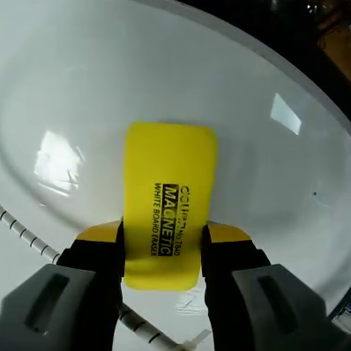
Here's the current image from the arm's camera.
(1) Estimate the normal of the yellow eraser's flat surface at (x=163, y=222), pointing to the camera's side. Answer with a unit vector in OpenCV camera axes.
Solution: [0.09, 0.15, -0.98]
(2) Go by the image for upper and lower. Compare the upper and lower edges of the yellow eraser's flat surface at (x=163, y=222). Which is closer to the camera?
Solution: The upper edge.
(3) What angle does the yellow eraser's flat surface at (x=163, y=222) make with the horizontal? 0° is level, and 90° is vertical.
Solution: 1°.
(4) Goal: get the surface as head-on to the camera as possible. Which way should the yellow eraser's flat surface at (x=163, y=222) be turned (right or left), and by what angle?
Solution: Turn it 2° left.
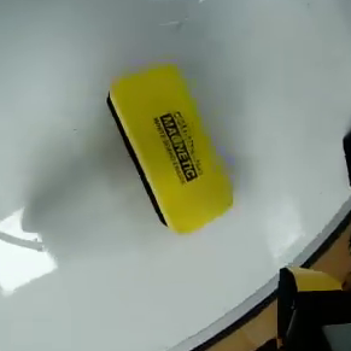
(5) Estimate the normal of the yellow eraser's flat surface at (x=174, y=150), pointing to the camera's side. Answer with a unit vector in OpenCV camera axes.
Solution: [0.36, 0.03, -0.93]
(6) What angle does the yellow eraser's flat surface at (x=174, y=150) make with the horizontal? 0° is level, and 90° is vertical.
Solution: 0°.
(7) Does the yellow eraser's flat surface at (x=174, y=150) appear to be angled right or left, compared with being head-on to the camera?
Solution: Right.
